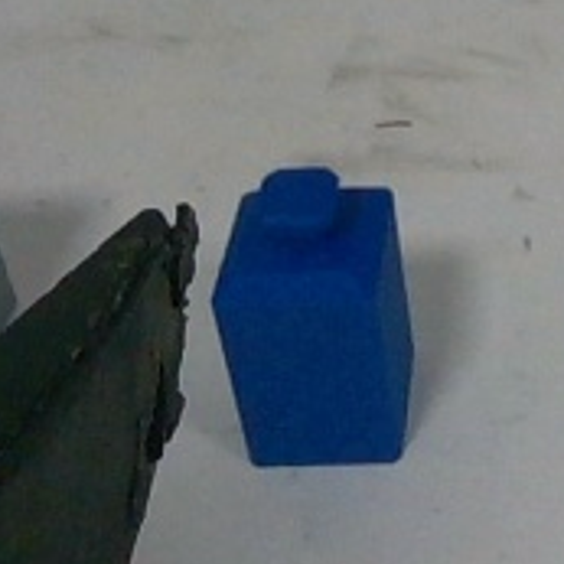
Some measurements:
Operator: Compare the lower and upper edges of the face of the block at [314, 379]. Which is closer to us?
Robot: upper
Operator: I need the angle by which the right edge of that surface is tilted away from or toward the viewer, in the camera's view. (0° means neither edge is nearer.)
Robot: toward by 9 degrees
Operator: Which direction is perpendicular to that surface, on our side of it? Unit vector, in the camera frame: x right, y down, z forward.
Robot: (-0.12, 0.73, -0.67)
